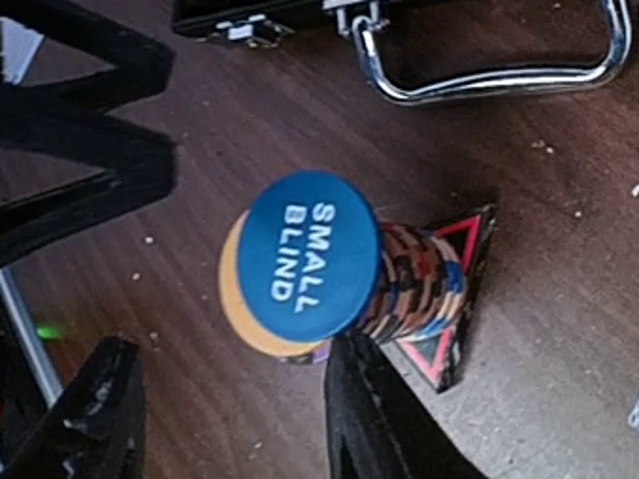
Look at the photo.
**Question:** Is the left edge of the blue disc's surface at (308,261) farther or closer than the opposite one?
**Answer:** Farther.

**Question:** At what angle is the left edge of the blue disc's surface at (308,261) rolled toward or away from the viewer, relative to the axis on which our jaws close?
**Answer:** Away by 41°.

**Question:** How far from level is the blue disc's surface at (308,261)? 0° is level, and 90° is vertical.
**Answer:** 2°.

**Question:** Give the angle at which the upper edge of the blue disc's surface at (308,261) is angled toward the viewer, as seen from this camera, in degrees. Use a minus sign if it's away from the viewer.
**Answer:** -2

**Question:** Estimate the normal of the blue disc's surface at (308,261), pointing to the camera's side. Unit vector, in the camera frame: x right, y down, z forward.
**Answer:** (-0.56, -0.06, -0.83)

